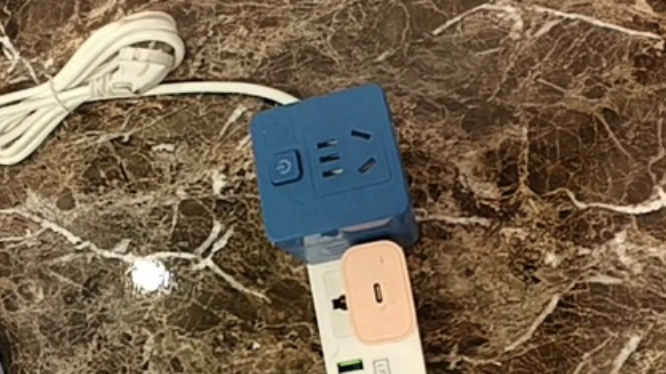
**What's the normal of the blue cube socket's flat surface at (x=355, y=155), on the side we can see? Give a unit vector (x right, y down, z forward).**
(-0.20, -0.29, -0.94)

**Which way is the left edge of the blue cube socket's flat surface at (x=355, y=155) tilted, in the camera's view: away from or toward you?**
away

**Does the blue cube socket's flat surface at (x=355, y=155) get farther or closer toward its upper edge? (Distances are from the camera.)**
farther

